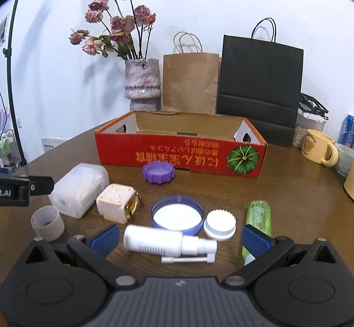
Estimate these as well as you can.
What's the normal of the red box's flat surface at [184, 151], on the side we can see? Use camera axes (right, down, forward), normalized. [-0.15, 0.49, -0.86]
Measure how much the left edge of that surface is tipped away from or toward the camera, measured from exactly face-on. 7° away from the camera
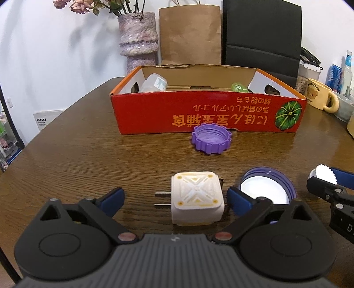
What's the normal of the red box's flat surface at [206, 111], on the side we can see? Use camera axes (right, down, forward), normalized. [0.02, 0.66, -0.76]
